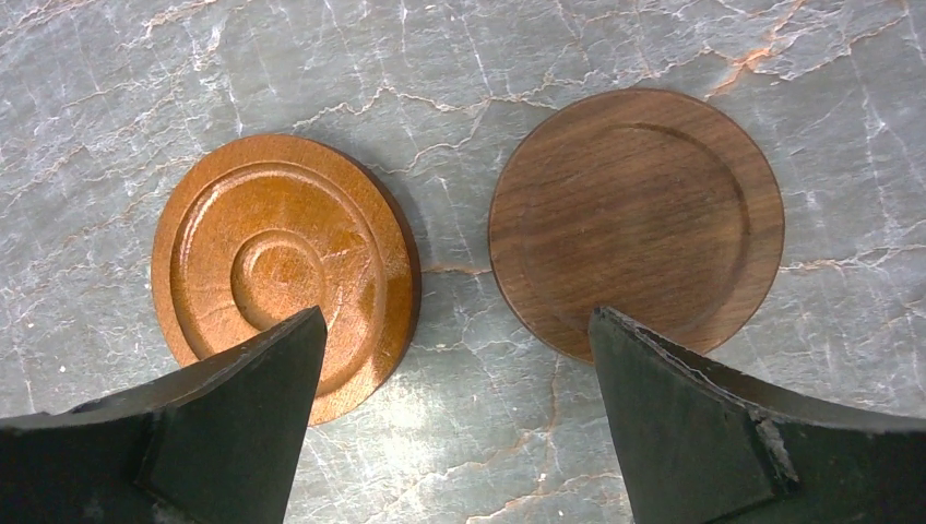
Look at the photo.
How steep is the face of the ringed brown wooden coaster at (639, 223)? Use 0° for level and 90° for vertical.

0 deg

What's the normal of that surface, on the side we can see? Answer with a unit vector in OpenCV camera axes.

(-0.22, 0.08, -0.97)

